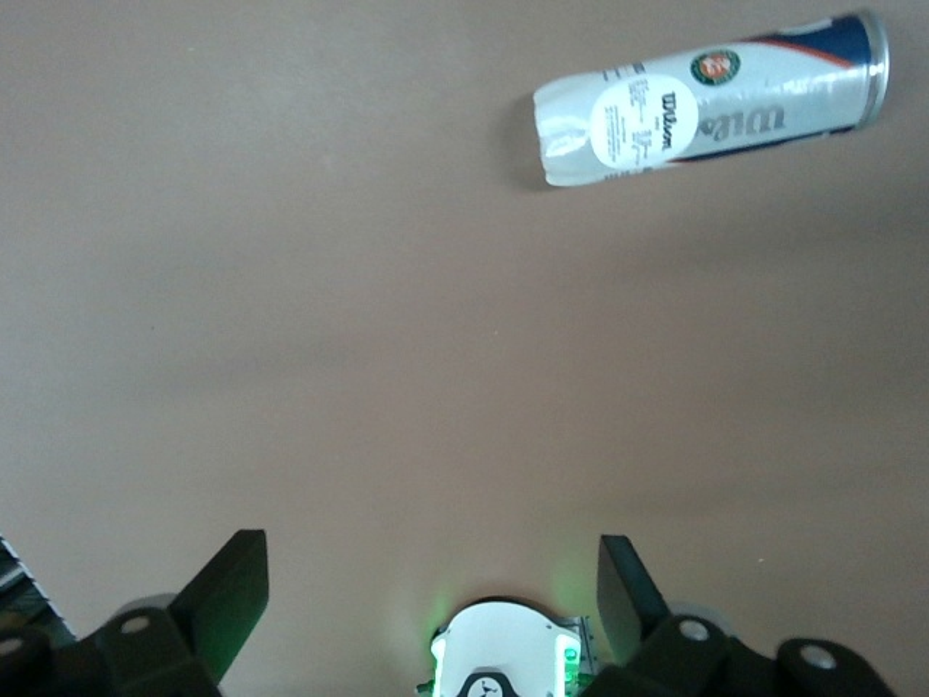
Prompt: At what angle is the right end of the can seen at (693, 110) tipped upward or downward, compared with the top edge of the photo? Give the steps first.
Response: Ends: right (888, 67); left (538, 143)
Result: up by 12°

